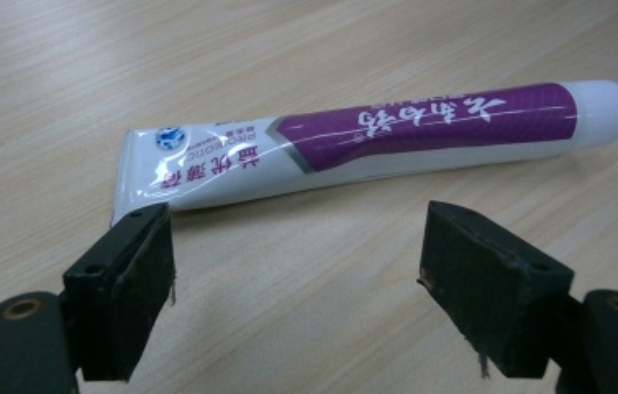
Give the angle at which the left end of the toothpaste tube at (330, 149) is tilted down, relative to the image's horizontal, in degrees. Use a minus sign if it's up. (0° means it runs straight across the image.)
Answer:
7
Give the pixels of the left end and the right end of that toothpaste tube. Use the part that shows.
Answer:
(105, 177) and (617, 112)
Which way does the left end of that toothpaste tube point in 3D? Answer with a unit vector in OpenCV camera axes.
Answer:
(-0.99, 0.12, -0.05)
